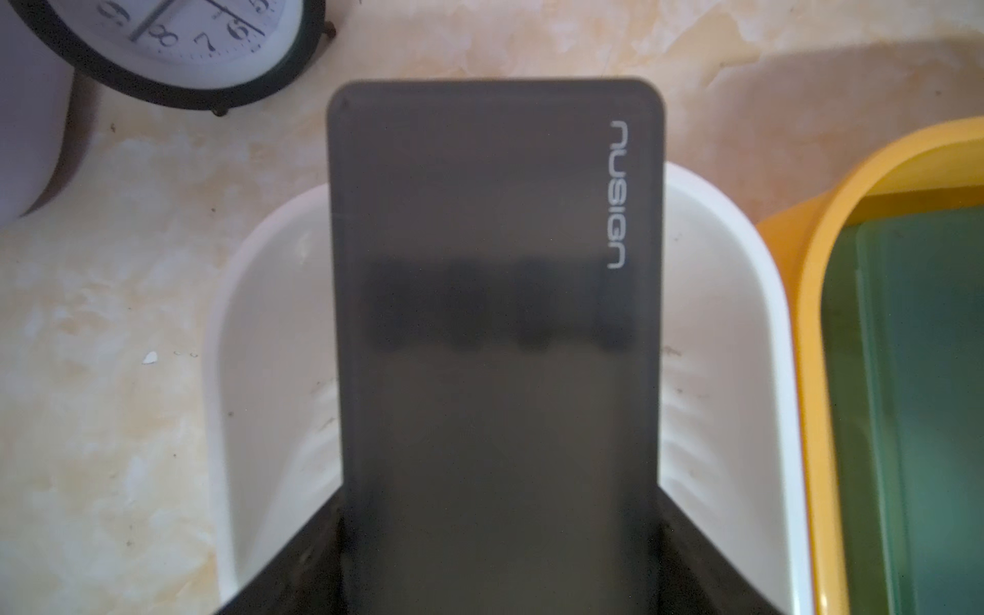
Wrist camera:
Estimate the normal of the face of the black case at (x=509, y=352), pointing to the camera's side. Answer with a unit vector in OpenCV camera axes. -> (0.00, 0.07, -1.00)
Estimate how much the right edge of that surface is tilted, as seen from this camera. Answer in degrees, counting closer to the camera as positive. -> -3
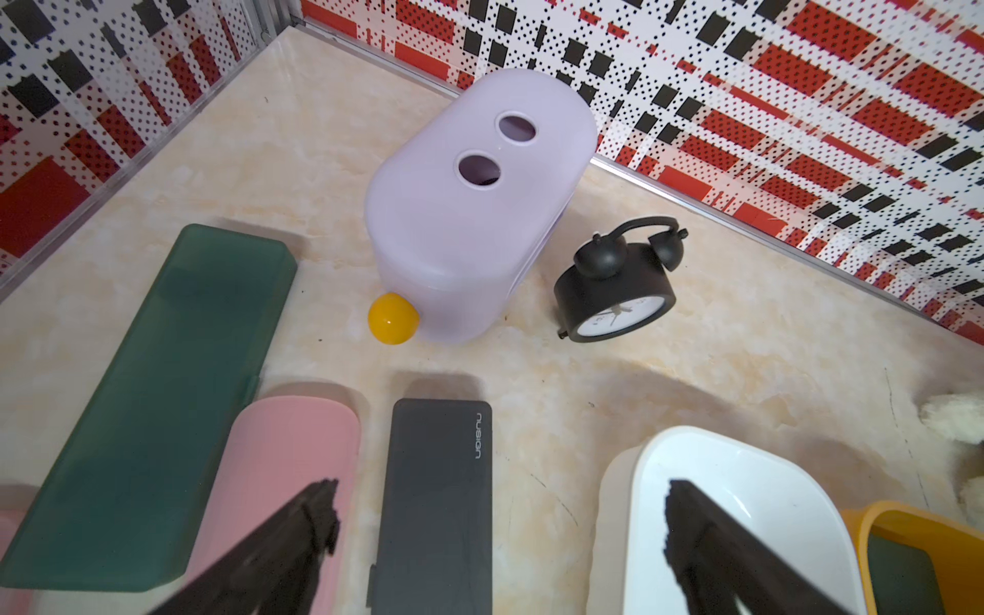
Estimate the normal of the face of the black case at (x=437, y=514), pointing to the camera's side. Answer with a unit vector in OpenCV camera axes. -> (0.20, -0.37, -0.91)
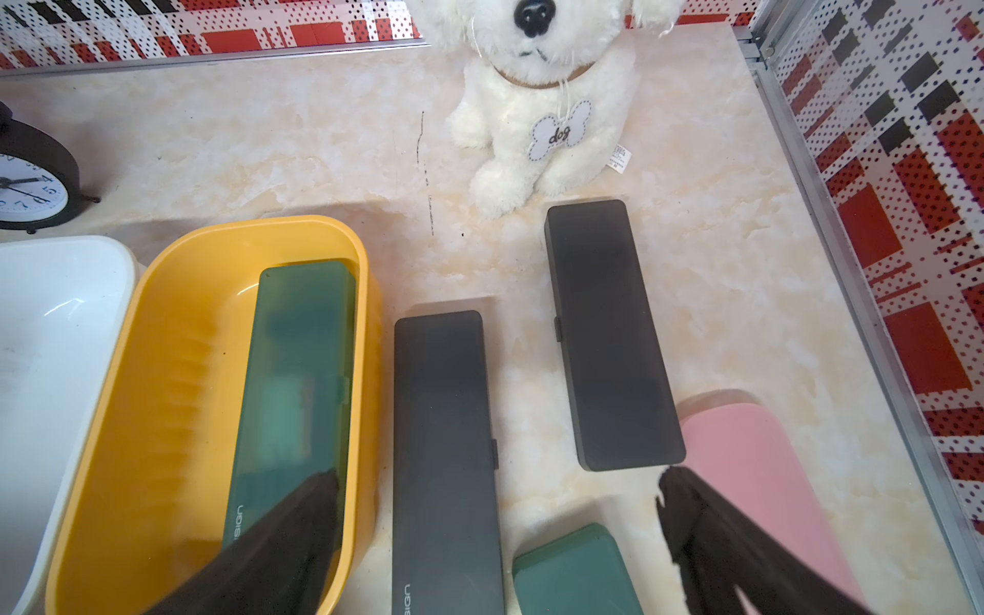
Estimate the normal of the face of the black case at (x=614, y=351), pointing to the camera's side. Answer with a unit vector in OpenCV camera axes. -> (-0.06, -0.36, -0.93)
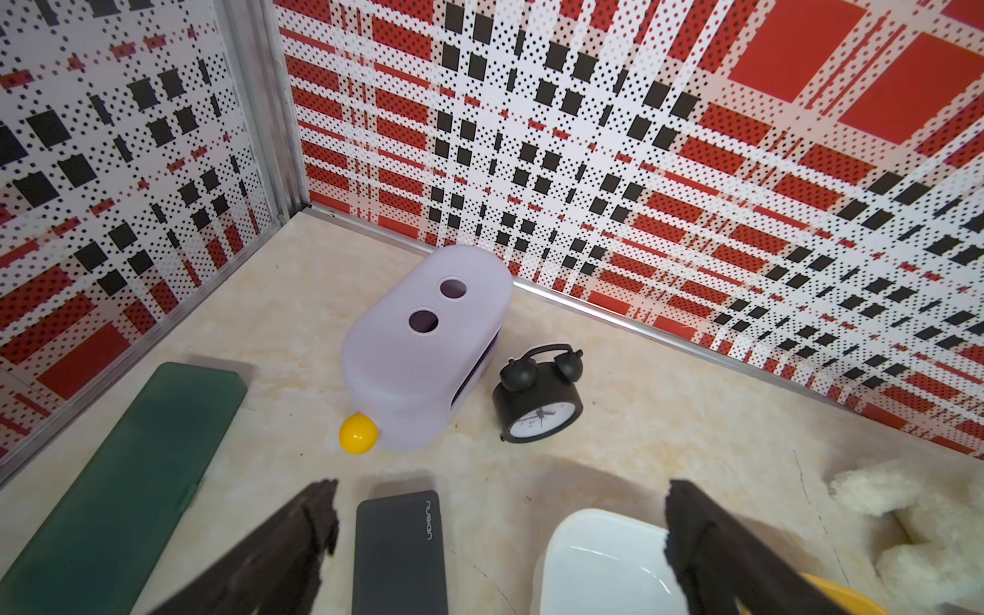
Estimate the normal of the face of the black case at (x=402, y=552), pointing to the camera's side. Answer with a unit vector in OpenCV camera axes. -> (0.21, -0.60, -0.77)
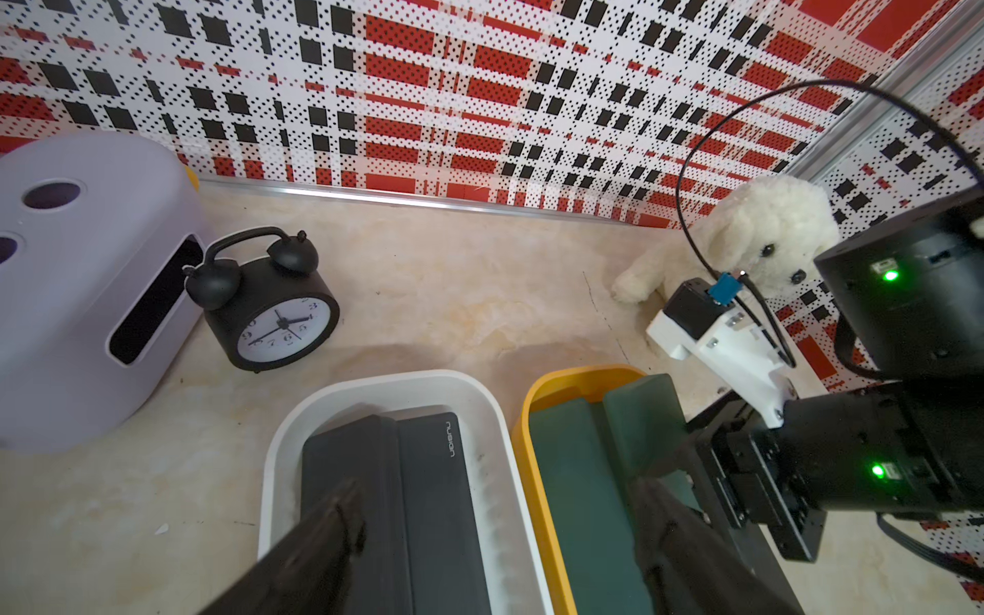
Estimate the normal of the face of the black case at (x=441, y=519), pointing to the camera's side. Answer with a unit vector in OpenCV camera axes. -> (0.35, -0.55, -0.76)
